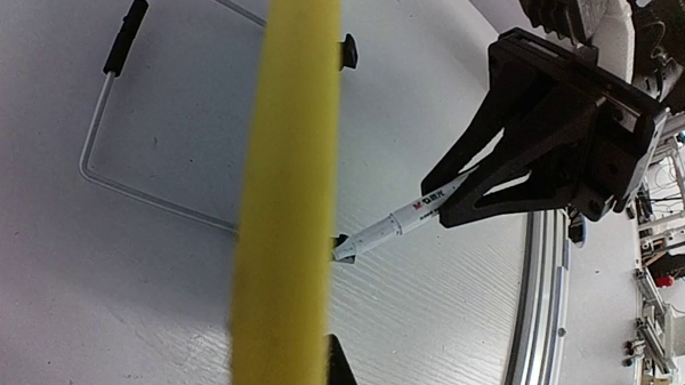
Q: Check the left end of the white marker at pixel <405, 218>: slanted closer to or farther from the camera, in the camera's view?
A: Closer
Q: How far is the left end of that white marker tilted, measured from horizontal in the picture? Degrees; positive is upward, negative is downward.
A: -30
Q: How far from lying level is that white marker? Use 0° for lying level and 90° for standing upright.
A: 31°
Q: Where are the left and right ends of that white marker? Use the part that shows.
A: <334, 259> and <475, 176>
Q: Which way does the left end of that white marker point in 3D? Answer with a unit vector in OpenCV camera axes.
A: (-0.87, 0.46, -0.16)
